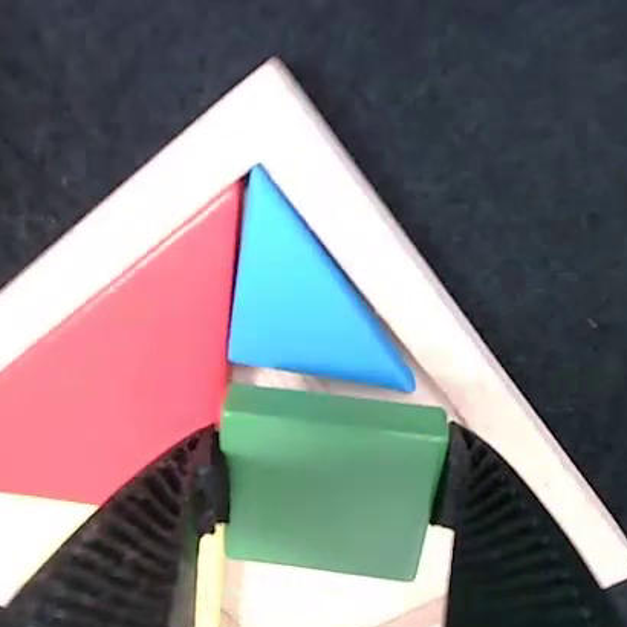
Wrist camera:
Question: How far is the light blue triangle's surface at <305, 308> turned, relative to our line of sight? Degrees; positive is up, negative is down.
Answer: -24

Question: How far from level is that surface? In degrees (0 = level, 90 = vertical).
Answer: 1 degree

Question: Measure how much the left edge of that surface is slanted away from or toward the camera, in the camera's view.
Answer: away from the camera by 5 degrees

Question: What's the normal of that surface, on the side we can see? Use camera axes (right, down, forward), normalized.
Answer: (-0.07, 0.41, -0.91)

